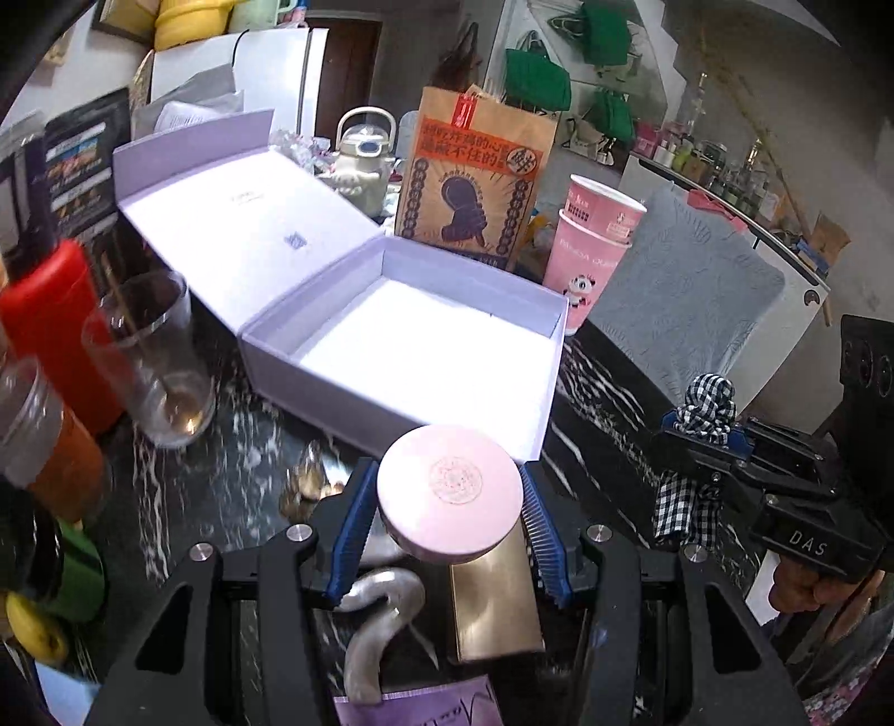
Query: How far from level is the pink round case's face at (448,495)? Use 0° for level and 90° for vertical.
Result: 3 degrees
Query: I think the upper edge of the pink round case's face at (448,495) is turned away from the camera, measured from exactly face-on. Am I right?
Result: yes
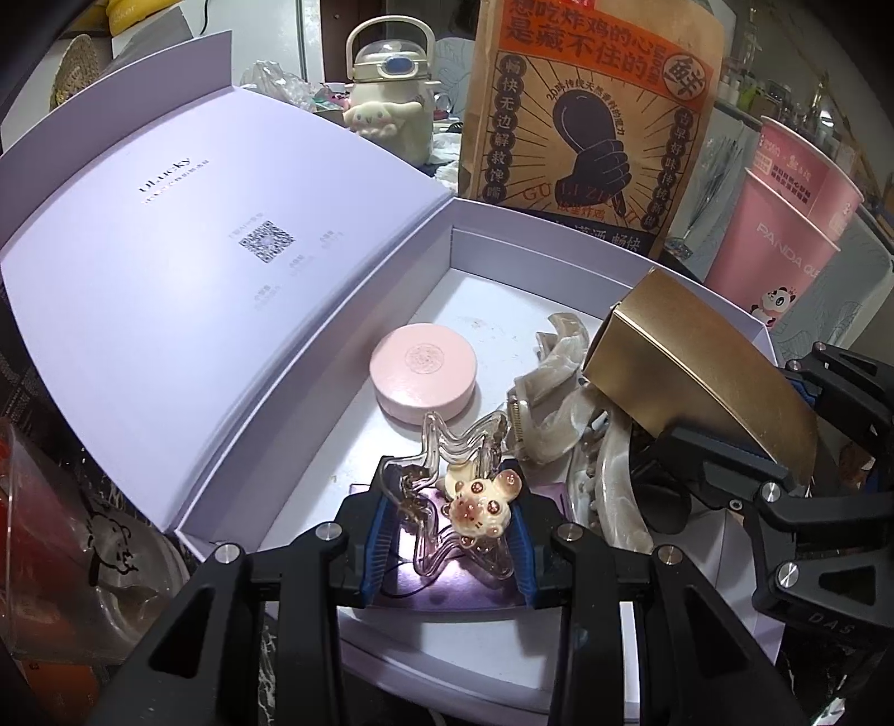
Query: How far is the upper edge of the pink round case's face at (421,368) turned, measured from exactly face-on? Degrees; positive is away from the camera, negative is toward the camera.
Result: 35
